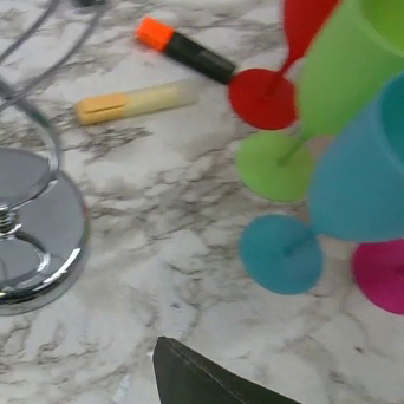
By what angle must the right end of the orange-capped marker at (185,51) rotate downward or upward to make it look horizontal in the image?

turn it upward by 28 degrees

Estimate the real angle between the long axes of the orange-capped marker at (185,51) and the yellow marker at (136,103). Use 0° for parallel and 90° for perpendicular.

50 degrees

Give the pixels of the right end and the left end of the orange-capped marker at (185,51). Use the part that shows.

(232,76) and (138,26)

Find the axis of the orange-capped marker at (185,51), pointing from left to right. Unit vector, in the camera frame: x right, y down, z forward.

x=0.85, y=0.52, z=0.07

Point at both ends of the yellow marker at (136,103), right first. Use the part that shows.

(198,91) and (77,115)

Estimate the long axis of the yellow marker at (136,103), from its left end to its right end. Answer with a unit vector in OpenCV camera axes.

x=0.82, y=-0.19, z=0.54

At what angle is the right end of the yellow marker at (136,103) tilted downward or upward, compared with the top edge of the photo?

upward by 11 degrees

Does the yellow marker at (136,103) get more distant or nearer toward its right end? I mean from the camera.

more distant

